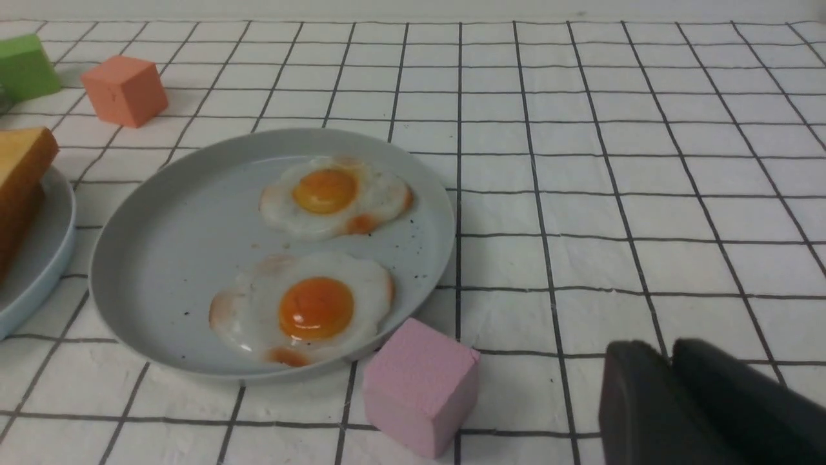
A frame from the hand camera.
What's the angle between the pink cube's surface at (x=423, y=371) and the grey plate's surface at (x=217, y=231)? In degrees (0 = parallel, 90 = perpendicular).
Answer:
2 degrees.
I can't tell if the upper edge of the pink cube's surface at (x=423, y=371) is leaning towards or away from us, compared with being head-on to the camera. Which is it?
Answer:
Away.
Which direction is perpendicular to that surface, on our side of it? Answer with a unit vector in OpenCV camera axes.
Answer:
x=-0.07, y=-0.71, z=-0.70
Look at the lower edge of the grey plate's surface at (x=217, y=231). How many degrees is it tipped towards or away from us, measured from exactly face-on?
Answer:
49 degrees towards.
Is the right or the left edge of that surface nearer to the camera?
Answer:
Right.
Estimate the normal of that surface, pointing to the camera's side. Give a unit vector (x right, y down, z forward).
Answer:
x=-0.10, y=-0.71, z=-0.69
